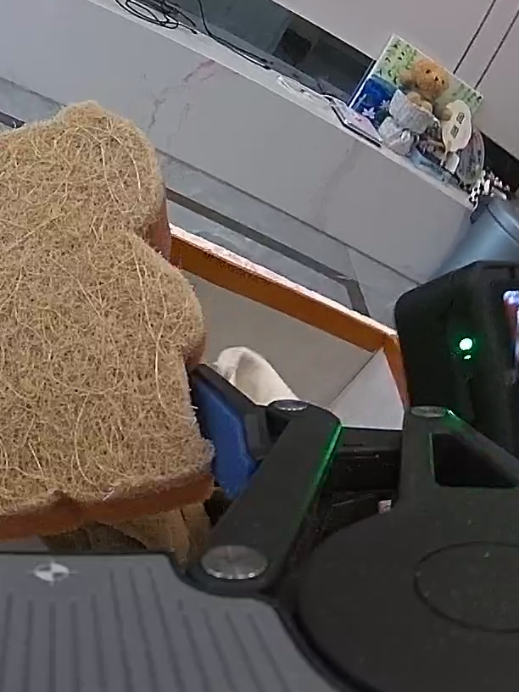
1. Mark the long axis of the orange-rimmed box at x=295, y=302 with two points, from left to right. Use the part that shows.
x=166, y=243 and x=423, y=361
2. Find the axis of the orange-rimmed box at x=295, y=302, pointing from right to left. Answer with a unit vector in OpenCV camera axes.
[-0.84, -0.36, -0.41]
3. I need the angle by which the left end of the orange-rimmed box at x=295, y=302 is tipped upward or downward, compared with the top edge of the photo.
up by 25 degrees
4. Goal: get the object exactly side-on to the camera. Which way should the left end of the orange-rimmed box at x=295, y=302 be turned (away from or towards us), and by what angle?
turn it away from us by 27 degrees
